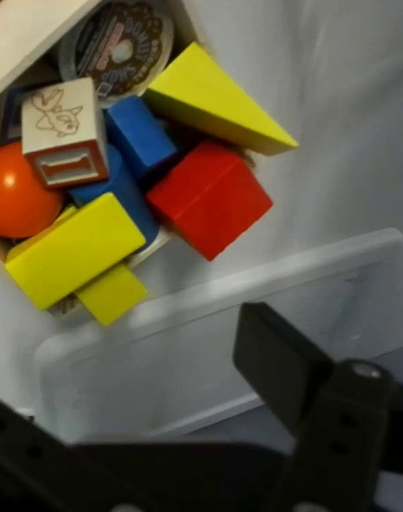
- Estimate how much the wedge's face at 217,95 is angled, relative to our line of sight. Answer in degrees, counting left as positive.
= -16
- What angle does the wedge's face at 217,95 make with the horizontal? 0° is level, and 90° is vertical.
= 40 degrees
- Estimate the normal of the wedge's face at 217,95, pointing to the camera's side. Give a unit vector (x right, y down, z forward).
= [0.25, 0.09, -0.96]
